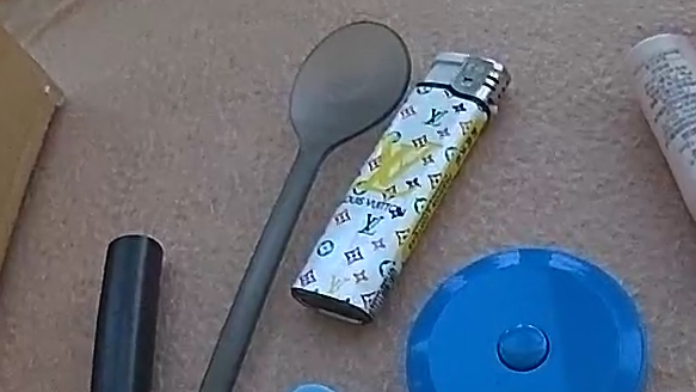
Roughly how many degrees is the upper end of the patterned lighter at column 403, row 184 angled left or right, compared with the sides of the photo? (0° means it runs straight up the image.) 31 degrees right
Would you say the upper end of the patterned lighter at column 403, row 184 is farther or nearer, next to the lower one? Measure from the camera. farther
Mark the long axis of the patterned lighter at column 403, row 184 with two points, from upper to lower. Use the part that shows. column 485, row 55 and column 328, row 317
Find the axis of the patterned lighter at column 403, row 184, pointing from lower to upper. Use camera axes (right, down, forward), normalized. [0.46, -0.78, 0.42]
